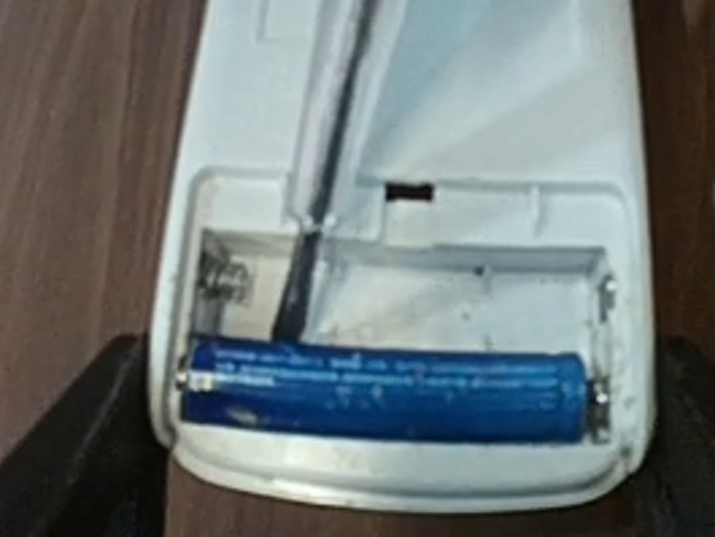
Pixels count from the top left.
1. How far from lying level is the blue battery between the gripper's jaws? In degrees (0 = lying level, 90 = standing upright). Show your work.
Ends: left column 183, row 379; right column 589, row 400
Axis, right to left (right, down, forward): x=-1.00, y=-0.06, z=0.04
Up: x=-0.61, y=-0.15, z=-0.78
Result: 36 degrees
